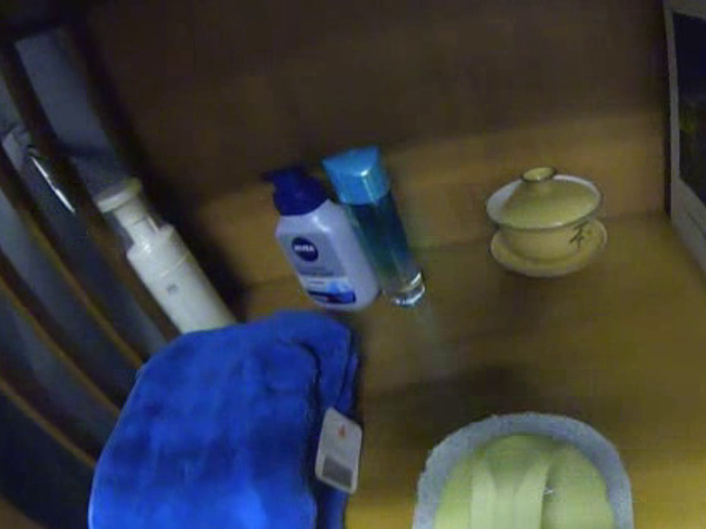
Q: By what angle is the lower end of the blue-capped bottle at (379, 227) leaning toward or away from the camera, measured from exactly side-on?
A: Away by 34 degrees
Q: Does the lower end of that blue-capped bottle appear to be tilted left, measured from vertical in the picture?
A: No
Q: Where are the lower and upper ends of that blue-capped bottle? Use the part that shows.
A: (411, 304) and (349, 150)
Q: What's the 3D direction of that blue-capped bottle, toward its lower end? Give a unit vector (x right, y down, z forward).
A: (0.32, 0.75, 0.58)
